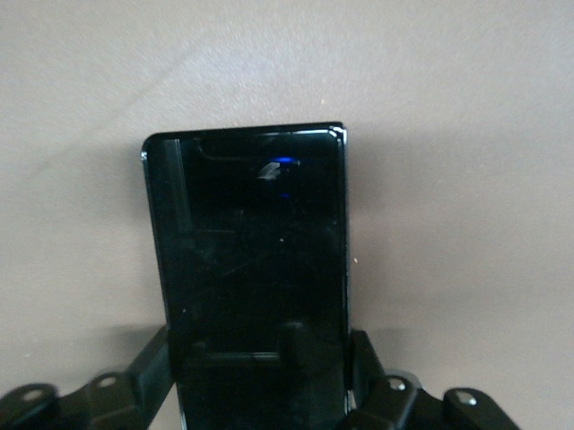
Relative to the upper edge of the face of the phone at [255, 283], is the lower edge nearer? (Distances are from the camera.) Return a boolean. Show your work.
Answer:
Normal (right, down, forward): x=-0.01, y=0.22, z=-0.97
Result: False
